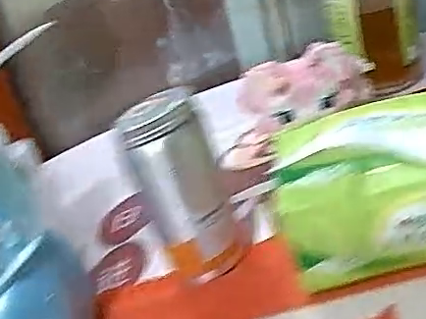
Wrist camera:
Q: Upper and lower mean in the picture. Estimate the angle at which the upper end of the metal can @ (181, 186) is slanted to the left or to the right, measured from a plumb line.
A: 3° right.
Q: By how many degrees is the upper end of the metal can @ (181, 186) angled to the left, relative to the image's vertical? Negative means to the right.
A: 20
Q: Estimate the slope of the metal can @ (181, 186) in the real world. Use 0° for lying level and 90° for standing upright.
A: 80°.
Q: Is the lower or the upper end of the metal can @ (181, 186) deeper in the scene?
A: Lower.
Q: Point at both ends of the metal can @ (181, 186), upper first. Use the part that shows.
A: (150, 96) and (217, 275)
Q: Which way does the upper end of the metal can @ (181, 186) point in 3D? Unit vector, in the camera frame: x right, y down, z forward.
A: [-0.34, -0.89, -0.29]
